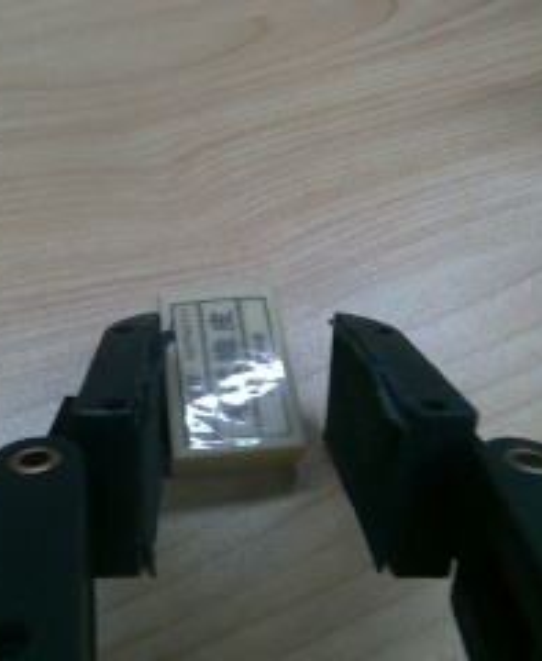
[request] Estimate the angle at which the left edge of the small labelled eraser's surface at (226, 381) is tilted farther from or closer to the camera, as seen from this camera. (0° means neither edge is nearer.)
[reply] 5 deg closer
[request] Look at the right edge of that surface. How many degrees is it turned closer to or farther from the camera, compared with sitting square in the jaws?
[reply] 2 deg farther
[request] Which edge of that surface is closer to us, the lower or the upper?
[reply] lower
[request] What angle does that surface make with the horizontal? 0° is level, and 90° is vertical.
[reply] 1 deg
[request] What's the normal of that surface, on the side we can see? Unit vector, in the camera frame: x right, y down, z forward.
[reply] x=0.14, y=-0.51, z=-0.85
